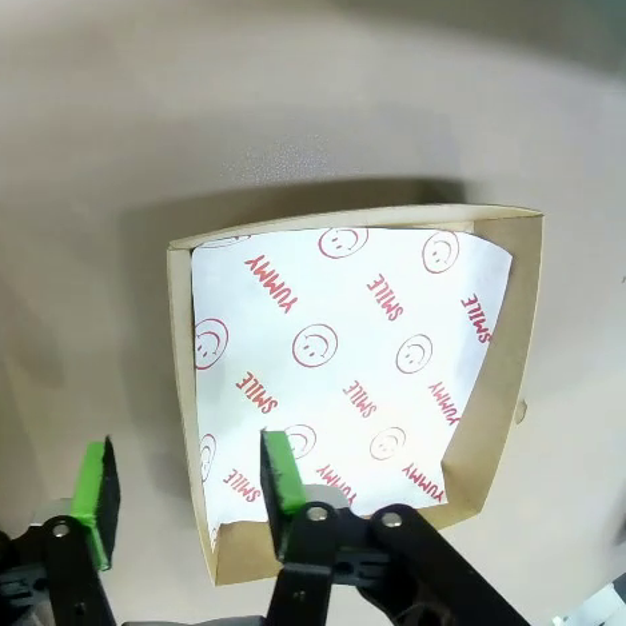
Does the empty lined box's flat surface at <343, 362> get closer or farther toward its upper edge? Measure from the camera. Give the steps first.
Normal (right, down, forward): [0.32, 0.37, -0.87]
Result: Closer.

